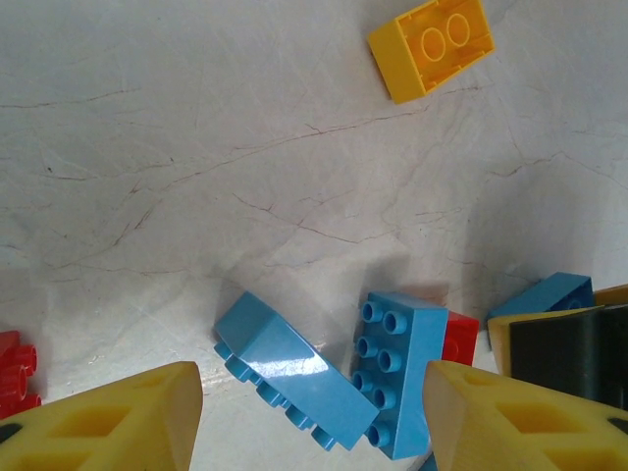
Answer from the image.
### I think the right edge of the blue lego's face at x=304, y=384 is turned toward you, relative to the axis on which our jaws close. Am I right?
No

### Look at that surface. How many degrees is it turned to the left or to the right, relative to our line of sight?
28° to the right

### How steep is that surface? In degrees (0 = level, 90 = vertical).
1°

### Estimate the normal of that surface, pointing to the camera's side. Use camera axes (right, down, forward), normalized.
[0.45, 0.11, -0.89]

